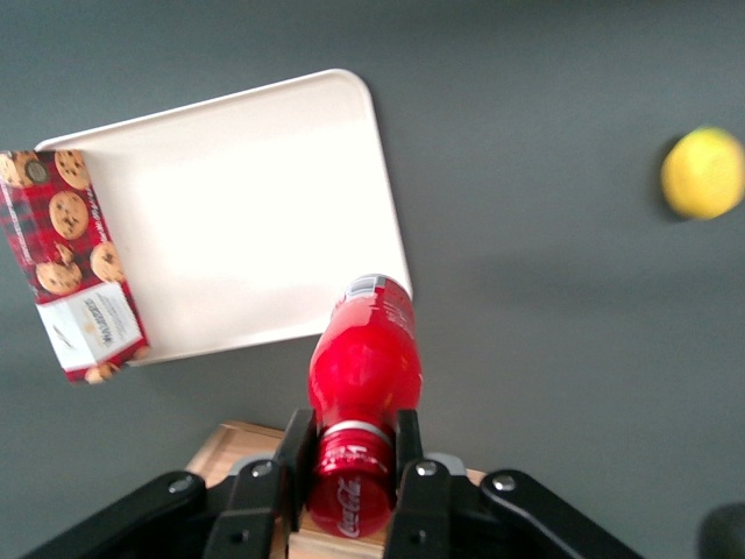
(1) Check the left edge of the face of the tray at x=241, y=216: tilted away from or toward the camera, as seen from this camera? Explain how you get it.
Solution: Normal (right, down, forward): x=-0.08, y=0.26, z=-0.96
Result: away from the camera
